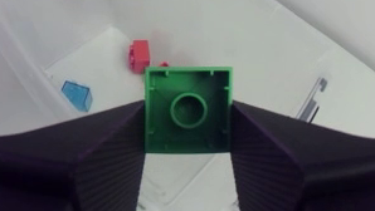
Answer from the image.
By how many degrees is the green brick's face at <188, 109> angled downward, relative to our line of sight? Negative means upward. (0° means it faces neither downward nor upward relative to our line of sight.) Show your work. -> Normal (right, down, forward): [0.05, 0.05, -1.00]
Result: 4
